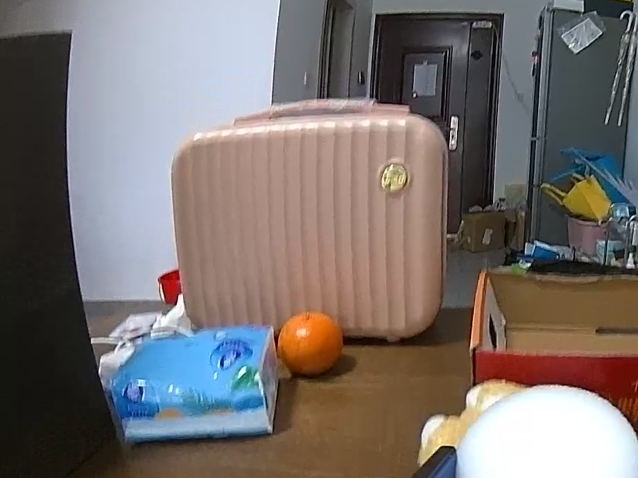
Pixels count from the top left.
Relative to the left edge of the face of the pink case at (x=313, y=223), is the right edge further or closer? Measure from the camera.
closer
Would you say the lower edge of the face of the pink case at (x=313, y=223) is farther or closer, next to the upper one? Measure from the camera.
farther
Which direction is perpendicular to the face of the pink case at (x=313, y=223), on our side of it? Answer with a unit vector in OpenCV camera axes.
(-0.25, 0.19, -0.95)
